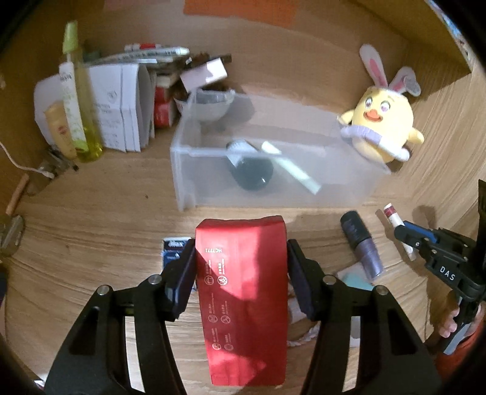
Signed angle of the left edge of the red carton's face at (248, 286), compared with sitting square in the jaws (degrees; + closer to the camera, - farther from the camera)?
-3

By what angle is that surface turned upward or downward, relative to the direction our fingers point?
upward by 35°

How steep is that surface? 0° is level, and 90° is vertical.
25°

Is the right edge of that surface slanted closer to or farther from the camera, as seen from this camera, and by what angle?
closer to the camera by 1°

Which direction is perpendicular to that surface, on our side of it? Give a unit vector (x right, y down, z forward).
(-0.04, -0.33, -0.94)

